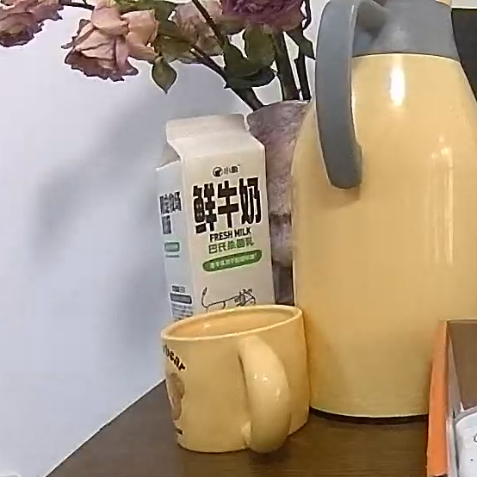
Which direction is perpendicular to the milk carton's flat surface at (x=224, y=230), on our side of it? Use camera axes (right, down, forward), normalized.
(0.39, -0.02, -0.92)
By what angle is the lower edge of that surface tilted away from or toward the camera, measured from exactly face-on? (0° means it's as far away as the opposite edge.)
2 degrees toward the camera
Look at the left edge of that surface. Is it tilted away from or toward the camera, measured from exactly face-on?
toward the camera
